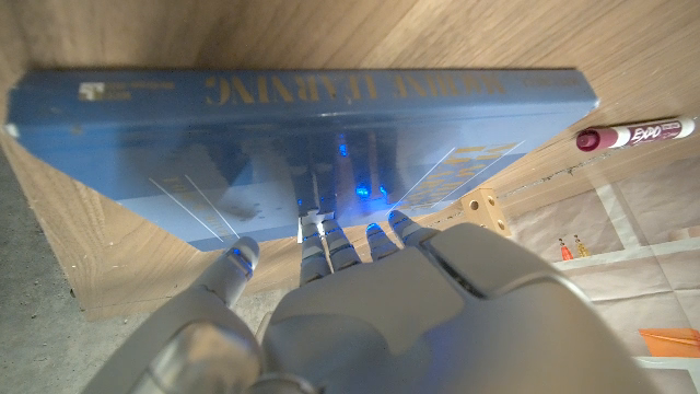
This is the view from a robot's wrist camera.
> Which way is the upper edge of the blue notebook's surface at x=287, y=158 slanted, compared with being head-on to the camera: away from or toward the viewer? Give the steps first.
Normal (right, down, forward): x=0.22, y=0.90, z=-0.37
Result: Toward.
